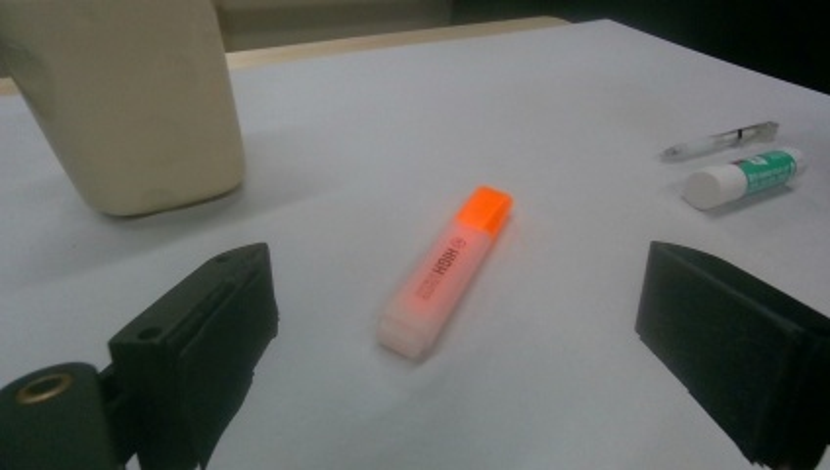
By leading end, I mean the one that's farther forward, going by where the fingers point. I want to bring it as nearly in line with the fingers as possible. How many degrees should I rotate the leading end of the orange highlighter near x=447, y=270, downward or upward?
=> turn it 23° downward
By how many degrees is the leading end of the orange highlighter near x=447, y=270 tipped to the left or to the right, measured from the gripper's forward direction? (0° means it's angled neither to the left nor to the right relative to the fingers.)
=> 30° to the right
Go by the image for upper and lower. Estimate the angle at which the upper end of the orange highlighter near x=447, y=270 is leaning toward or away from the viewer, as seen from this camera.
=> 44° away from the viewer
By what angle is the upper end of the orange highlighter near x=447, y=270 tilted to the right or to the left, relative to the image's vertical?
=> 34° to the right
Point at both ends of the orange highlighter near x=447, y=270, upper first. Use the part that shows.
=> x=500, y=190 and x=393, y=351
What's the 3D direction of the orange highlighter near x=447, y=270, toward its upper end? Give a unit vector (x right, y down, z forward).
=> x=0.47, y=-0.57, z=0.68
